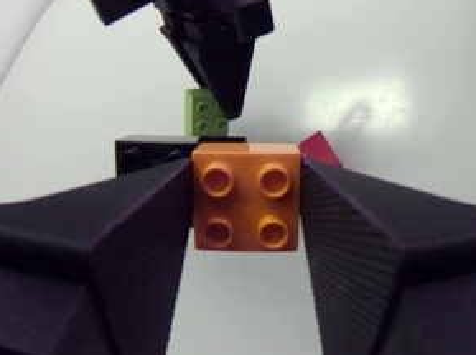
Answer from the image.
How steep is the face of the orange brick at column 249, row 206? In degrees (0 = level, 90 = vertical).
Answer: 44°
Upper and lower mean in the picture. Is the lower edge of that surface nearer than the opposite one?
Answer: nope
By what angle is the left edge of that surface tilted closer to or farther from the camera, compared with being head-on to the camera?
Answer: 2° farther
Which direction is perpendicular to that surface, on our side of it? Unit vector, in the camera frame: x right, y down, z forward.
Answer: x=-0.07, y=0.26, z=-0.96
